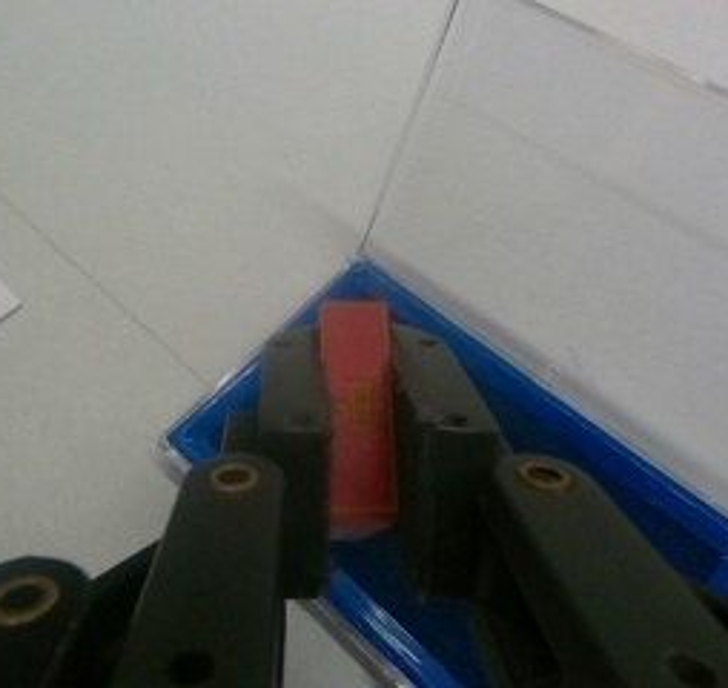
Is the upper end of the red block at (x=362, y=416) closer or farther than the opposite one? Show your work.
Ends: upper (x=353, y=300); lower (x=370, y=537)
Axis, lower to upper (right, down, forward): [-0.07, -0.90, 0.42]
Result: farther
